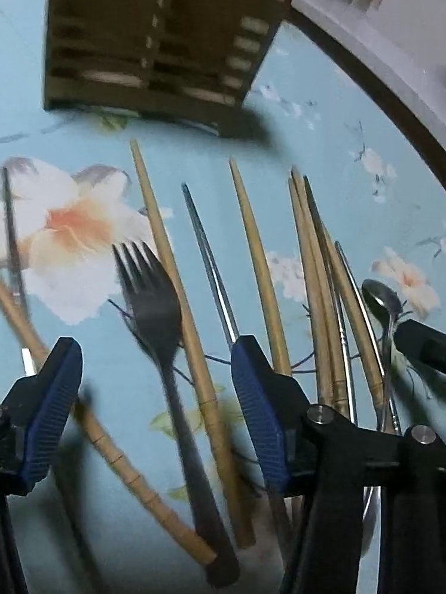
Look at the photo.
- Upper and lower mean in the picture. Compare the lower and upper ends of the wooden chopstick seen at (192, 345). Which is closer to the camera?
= the lower end
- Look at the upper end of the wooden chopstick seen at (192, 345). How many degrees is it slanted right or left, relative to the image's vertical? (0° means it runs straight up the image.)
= 16° left
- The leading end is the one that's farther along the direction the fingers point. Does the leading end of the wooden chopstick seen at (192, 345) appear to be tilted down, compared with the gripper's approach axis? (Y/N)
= N
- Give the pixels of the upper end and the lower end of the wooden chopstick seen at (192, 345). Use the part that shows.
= (132, 139) and (248, 546)
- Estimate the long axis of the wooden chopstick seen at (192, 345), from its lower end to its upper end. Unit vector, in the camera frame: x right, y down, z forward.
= (-0.31, -0.88, 0.35)
